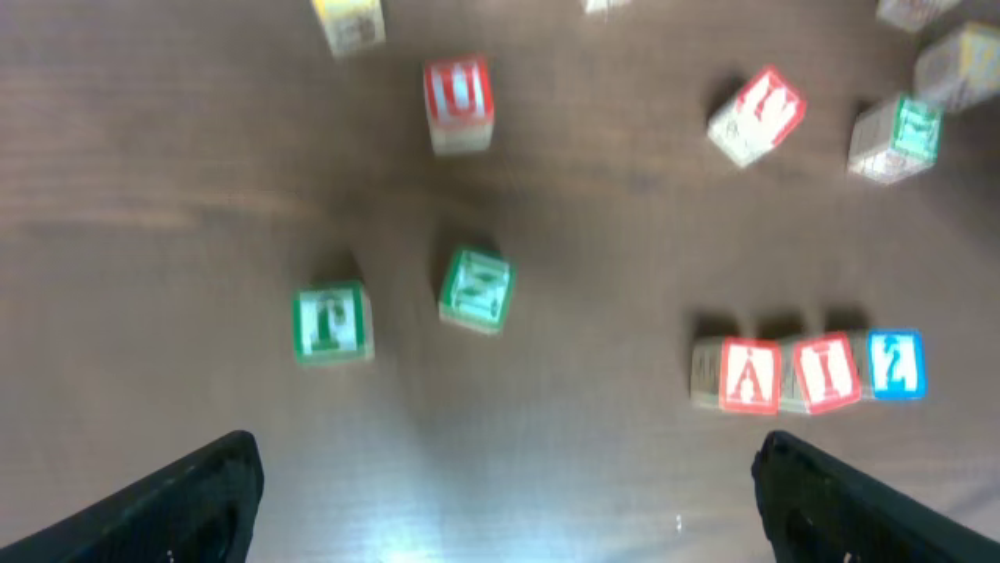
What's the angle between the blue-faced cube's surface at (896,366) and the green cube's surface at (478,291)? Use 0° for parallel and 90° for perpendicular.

1°.

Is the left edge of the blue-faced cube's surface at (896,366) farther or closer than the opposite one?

Closer.

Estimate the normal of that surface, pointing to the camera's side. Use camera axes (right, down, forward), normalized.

[0.11, -0.16, -0.98]

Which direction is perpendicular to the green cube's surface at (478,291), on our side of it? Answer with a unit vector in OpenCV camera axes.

[0.12, -0.15, -0.98]

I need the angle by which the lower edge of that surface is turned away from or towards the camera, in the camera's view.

8° towards.

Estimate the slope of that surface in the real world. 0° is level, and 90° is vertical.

0°.

